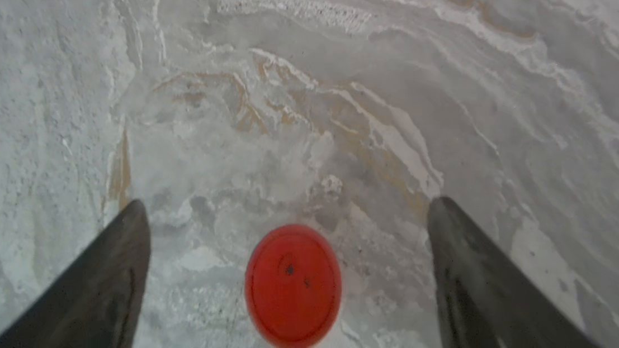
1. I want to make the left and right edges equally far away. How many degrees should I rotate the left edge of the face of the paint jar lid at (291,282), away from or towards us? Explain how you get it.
Normal (right, down, forward): [-0.06, -0.06, -1.00]
Result: Turn it towards us by 6°.
